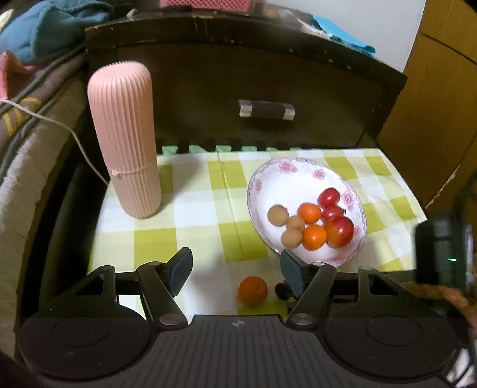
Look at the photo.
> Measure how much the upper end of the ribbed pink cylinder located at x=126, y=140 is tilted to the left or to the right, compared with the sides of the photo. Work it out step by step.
Ends: upper x=117, y=63; lower x=144, y=218
Result: to the left by 10 degrees
